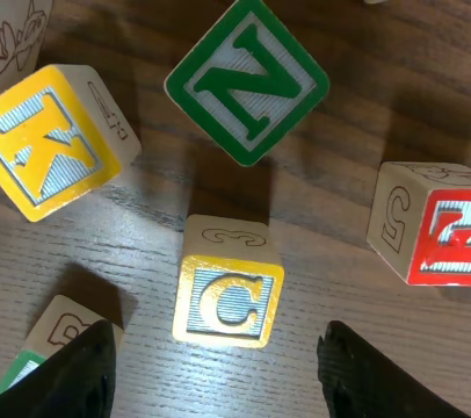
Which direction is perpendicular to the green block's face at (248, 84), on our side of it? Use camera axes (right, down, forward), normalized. x=0.08, y=0.34, z=-0.94
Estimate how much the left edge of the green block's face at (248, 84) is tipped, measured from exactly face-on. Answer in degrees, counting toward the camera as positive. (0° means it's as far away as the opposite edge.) 6
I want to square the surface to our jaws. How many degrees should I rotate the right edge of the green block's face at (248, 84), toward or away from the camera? Turn it 2 degrees toward the camera.
